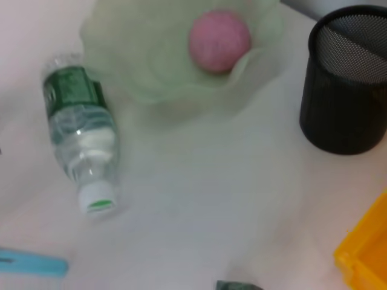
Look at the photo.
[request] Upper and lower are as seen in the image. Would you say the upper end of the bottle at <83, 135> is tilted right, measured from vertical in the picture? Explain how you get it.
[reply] Ends: upper <62, 55>; lower <103, 211>
Result: No
